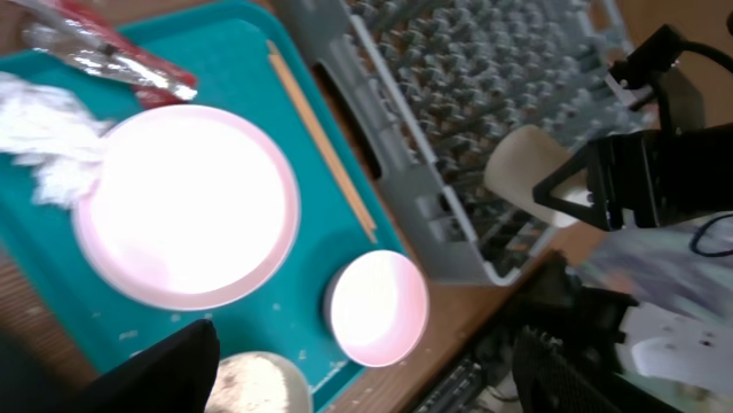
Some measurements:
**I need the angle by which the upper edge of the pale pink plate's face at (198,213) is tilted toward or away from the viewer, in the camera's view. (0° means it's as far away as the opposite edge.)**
Away by 5 deg.

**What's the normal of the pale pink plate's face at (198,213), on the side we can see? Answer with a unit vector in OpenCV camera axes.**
[0.50, -0.10, -0.86]

